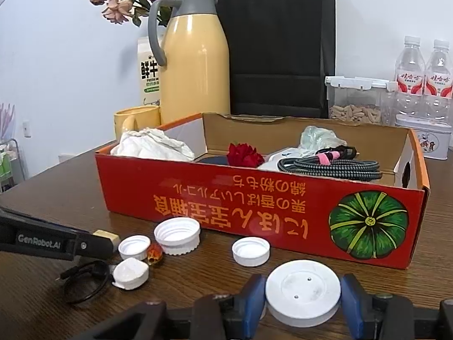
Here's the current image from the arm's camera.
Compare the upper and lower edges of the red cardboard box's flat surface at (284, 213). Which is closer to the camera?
the upper edge
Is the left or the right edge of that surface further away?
the left edge
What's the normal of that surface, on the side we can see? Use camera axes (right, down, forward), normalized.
x=-0.47, y=0.37, z=-0.80
